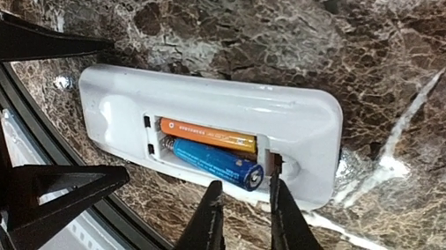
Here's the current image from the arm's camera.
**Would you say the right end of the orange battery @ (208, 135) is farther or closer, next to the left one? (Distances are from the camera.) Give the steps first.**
Ends: right (257, 144); left (159, 124)
Axis, left to right (right, down, forward): (0.89, 0.16, -0.42)
Result: closer

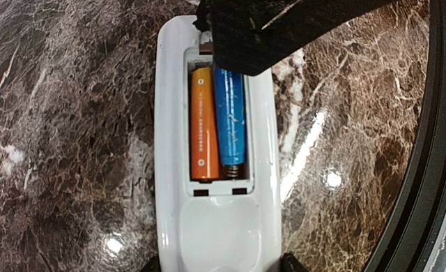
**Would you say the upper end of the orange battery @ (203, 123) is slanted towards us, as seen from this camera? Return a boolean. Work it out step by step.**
Ends: upper (200, 68); lower (207, 179)
Axis, lower to upper (right, down, forward): (-0.08, -0.99, 0.14)
Result: false

